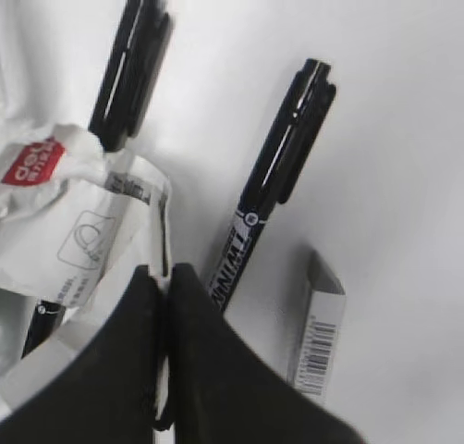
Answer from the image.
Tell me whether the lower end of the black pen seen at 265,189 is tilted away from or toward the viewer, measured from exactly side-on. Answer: away from the viewer
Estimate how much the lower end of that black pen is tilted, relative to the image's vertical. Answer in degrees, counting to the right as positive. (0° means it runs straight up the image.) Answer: -26
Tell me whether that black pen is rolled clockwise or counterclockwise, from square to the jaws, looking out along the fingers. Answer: clockwise
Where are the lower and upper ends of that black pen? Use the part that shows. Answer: 209,304 and 326,64
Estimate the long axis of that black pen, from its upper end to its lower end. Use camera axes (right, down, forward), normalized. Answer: x=-0.41, y=0.87, z=0.28
